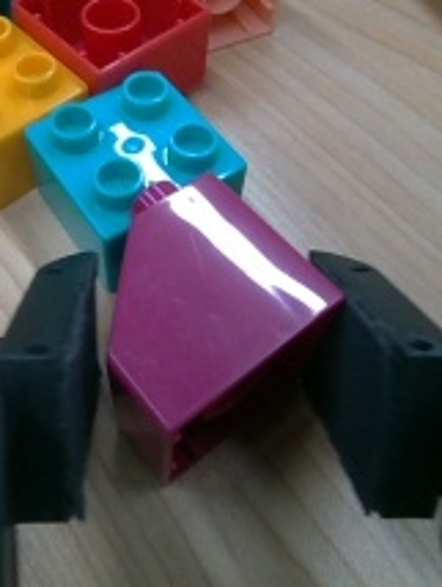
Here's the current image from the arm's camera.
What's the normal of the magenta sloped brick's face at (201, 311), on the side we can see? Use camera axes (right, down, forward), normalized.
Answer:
(0.08, -0.50, -0.86)
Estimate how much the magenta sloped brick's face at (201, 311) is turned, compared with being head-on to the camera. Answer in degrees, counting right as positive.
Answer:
4
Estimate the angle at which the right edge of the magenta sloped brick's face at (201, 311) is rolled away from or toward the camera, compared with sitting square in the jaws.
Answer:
1° toward the camera
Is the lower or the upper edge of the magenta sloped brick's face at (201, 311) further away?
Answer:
The upper edge
